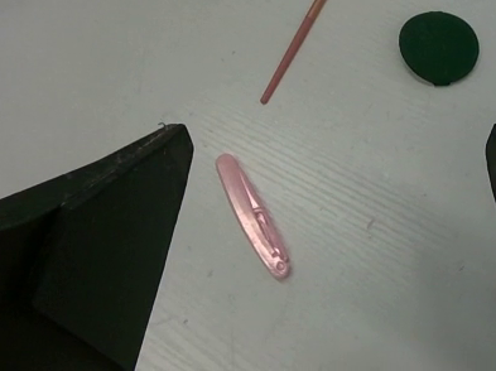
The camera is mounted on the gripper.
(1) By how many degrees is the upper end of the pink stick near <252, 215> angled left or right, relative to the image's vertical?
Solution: 29 deg left
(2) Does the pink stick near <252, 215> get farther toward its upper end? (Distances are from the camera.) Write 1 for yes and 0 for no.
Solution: 1
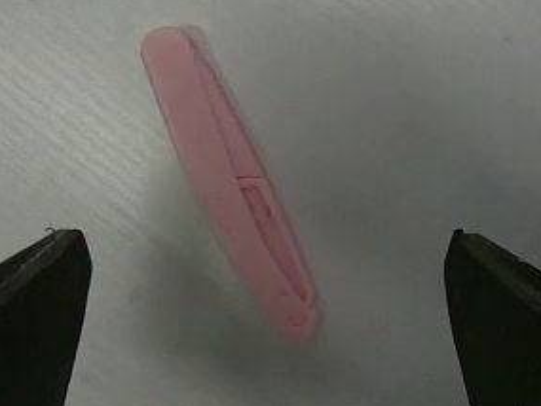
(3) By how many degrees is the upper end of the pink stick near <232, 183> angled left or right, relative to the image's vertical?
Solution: 24 deg left
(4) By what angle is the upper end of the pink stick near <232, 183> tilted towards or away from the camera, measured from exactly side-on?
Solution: 6 deg towards
